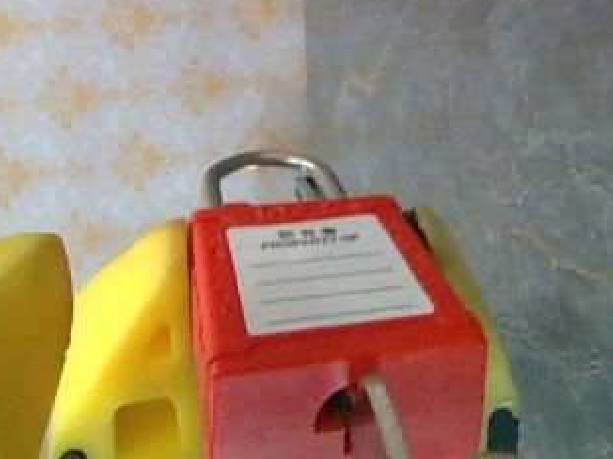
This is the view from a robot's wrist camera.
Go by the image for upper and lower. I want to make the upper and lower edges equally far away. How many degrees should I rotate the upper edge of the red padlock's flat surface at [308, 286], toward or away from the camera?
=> Turn it toward the camera by 56 degrees
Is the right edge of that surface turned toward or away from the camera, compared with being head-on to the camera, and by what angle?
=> Away by 4 degrees
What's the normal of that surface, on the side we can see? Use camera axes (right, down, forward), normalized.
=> [0.04, -0.87, -0.50]
